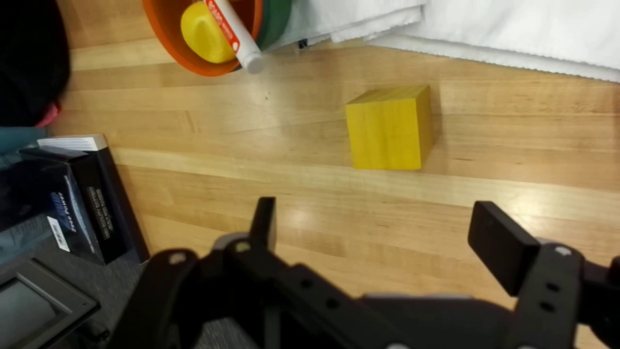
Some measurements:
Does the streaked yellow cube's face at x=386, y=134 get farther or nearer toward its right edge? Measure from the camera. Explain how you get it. Normal (right, down, forward): [-0.44, 0.40, -0.80]
Result: Nearer.
